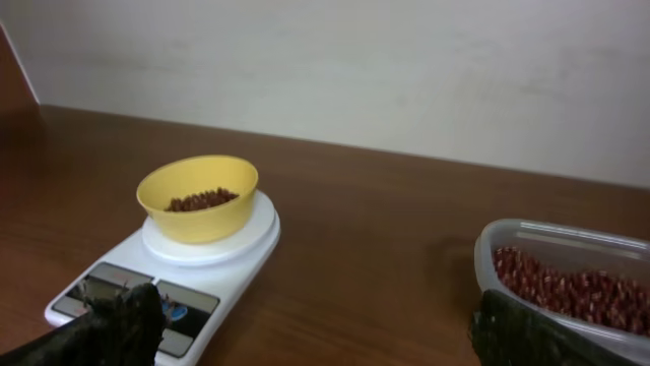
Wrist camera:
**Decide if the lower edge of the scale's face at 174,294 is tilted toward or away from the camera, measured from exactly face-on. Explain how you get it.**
Normal (right, down, forward): x=-0.02, y=-0.82, z=-0.57
Result: toward

